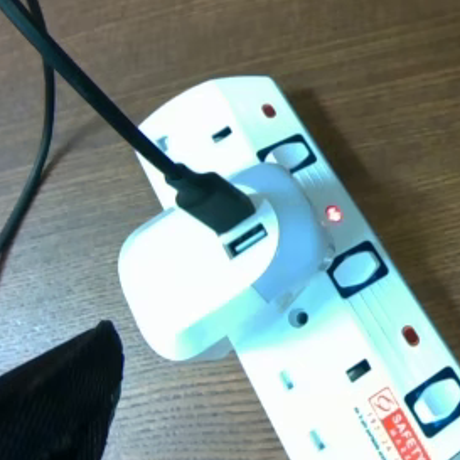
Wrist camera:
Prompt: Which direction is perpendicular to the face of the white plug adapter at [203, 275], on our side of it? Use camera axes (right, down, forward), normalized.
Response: x=-0.41, y=-0.12, z=-0.90

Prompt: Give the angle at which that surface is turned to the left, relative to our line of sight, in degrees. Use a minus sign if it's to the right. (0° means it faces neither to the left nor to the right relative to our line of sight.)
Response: 27

